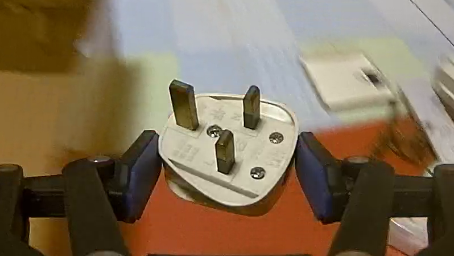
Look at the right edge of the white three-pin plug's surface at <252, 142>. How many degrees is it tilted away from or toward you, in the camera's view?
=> 5° away from me
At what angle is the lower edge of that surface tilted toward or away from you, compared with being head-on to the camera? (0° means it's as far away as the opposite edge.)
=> 35° toward me
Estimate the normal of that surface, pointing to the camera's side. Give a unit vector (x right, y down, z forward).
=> [0.02, -0.59, -0.80]
